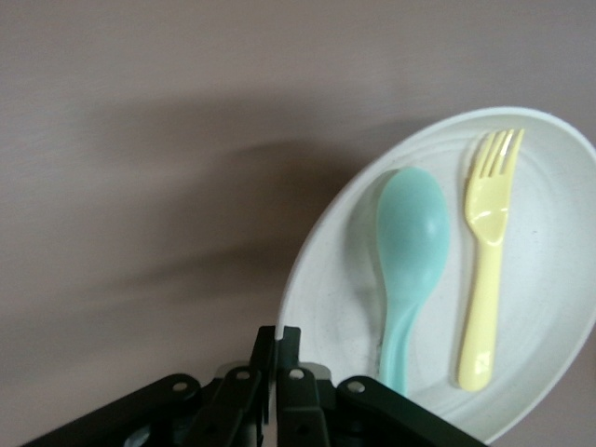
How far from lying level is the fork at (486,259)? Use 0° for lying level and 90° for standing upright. 2 deg.
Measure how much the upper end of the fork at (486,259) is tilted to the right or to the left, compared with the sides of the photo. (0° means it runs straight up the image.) 3 deg right.
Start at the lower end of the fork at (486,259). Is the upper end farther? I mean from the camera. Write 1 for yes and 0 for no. 0
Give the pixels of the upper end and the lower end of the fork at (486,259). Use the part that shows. (493,130) and (477,393)
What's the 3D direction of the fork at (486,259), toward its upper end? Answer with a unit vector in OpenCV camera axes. [-0.11, -0.95, -0.30]
